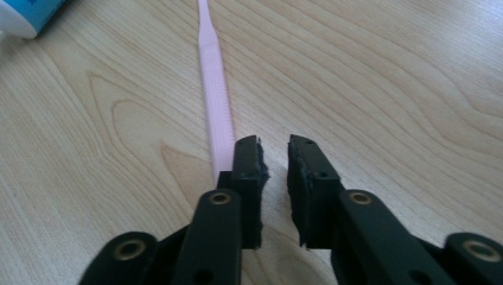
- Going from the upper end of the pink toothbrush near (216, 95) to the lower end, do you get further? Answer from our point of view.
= nope
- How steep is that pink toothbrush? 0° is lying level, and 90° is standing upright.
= 0 degrees
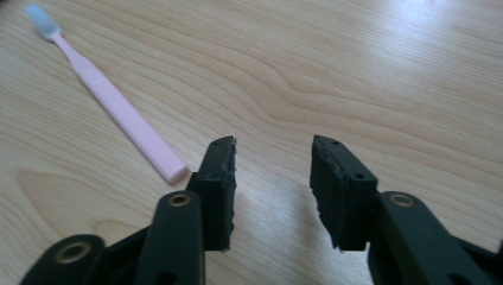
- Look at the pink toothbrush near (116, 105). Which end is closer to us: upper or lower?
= lower
